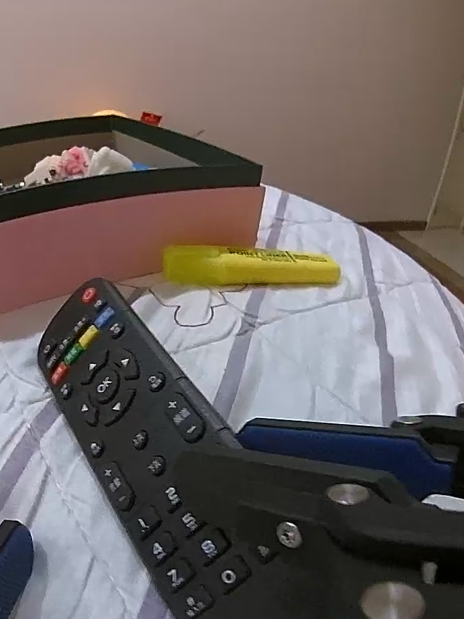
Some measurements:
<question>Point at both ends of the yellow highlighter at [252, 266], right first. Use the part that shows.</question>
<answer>[340, 271] and [163, 266]</answer>
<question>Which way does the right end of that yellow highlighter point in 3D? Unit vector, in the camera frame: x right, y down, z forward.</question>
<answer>x=0.95, y=-0.02, z=0.31</answer>
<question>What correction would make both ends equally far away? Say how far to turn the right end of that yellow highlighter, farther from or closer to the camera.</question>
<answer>Turn it closer to the camera by 22°.</answer>
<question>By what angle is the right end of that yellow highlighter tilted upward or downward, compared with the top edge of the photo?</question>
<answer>Down by 2°.</answer>
